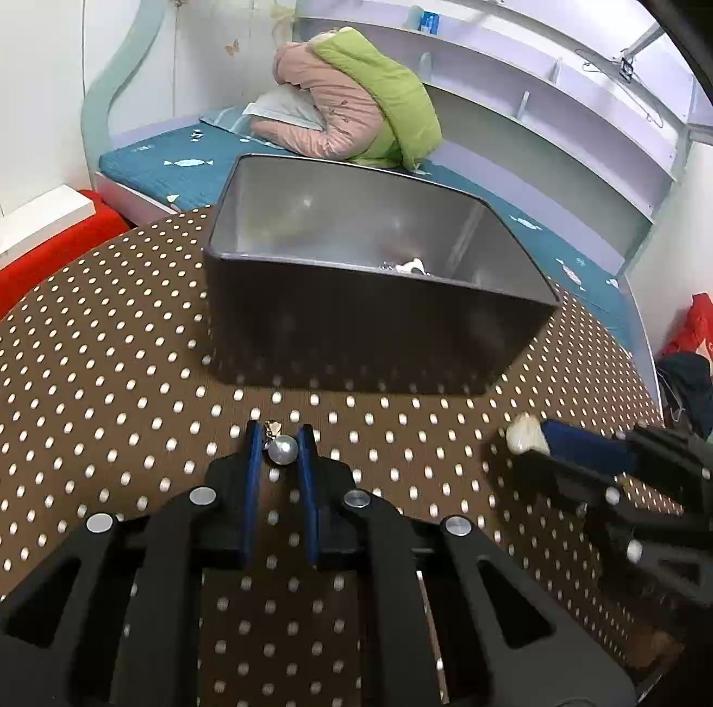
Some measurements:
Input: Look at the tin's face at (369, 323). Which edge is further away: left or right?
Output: The right edge.
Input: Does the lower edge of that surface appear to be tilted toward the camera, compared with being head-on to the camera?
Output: No.
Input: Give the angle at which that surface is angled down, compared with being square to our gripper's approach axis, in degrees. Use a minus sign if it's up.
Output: 36
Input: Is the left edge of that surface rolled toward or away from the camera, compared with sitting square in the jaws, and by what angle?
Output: Away from the camera by 1°.
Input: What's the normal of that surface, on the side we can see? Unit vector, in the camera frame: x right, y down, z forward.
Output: [0.12, 0.79, -0.60]
